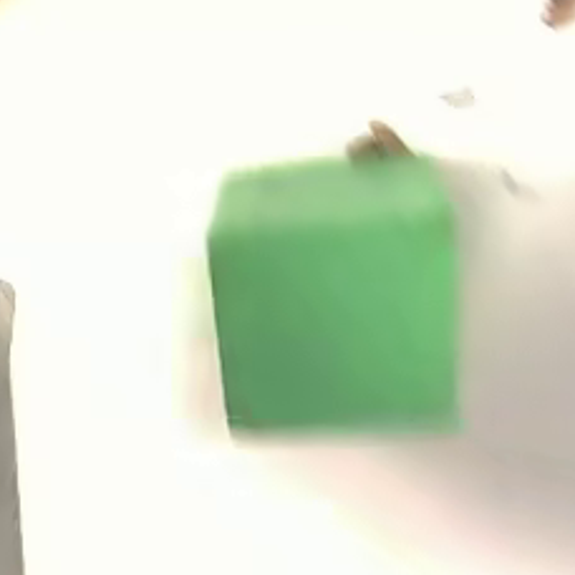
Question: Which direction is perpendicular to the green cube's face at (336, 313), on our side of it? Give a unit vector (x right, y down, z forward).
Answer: x=-0.01, y=0.35, z=-0.94

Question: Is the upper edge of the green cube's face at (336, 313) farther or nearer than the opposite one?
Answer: Nearer

